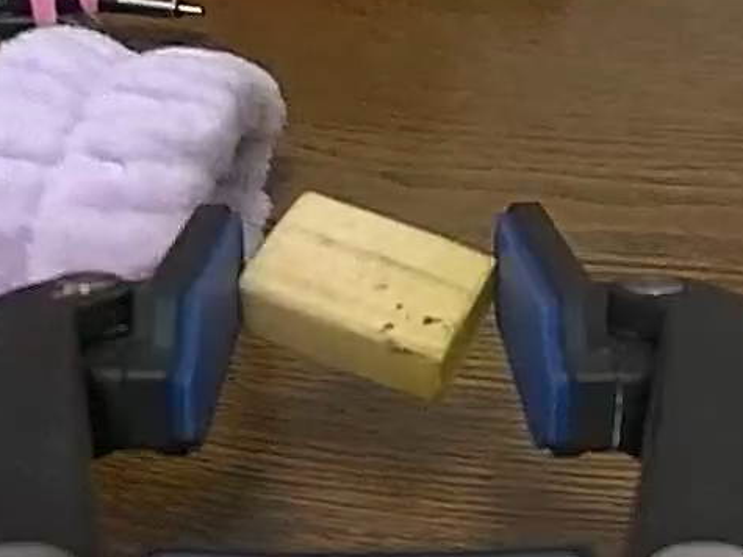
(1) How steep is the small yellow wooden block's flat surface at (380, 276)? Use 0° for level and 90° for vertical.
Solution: 14 deg
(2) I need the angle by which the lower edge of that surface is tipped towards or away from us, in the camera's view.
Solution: towards by 36 deg
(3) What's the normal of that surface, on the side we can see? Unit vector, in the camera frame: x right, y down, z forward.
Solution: (0.05, -0.59, -0.80)
